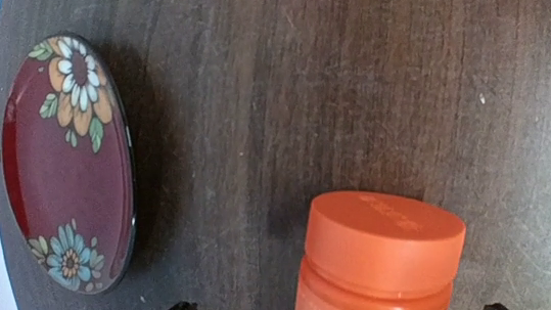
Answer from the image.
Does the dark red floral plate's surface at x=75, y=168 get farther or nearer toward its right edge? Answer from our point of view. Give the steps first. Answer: Normal (right, down, forward): (-0.37, 0.11, -0.92)
Result: nearer
